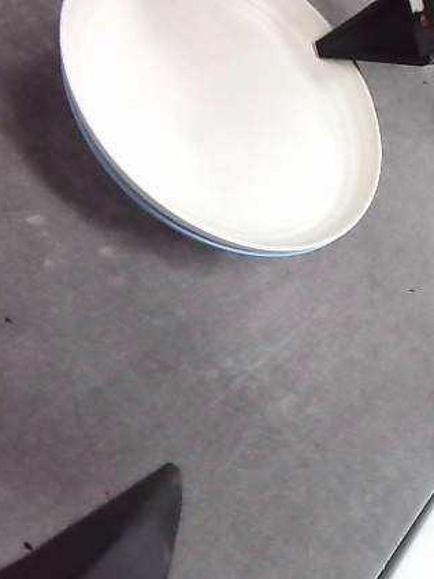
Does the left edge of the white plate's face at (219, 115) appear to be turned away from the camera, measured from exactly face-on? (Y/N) N
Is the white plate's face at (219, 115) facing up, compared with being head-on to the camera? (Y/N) Y
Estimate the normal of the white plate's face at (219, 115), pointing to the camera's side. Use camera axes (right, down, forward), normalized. x=0.35, y=-0.29, z=-0.89
